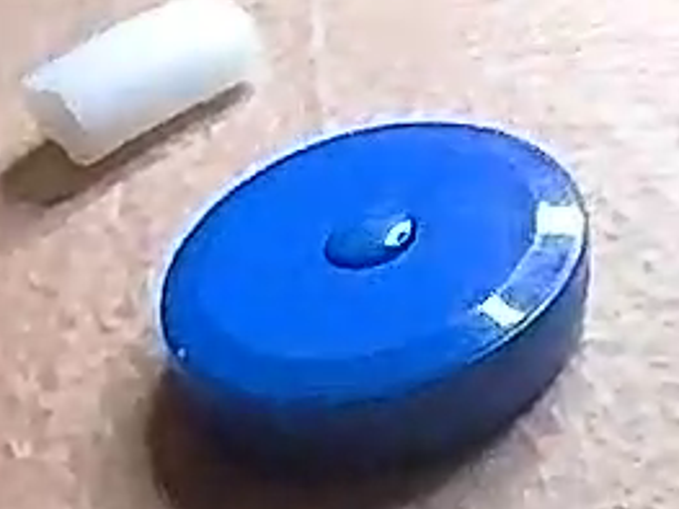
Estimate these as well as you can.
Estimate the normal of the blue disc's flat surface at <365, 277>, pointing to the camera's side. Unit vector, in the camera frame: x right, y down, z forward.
(-0.15, -0.74, -0.66)
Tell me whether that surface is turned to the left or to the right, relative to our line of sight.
Left
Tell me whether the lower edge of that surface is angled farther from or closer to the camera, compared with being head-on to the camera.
Closer
